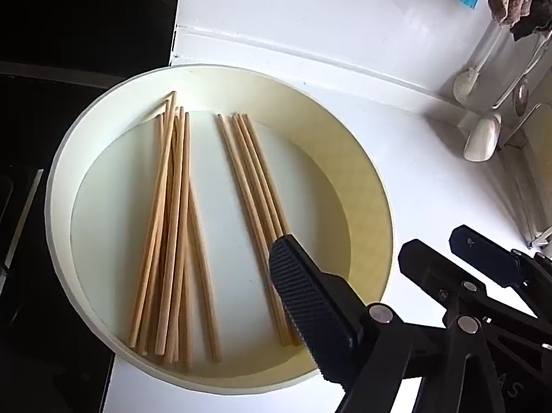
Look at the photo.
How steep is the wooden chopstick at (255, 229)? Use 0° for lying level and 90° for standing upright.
1 degree.

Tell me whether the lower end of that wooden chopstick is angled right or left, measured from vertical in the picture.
Right.

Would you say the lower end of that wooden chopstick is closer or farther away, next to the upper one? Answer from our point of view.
Closer.

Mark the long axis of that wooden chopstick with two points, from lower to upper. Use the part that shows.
(284, 346) and (219, 114)

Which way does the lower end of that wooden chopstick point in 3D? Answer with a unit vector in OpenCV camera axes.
x=0.31, y=0.88, z=-0.36

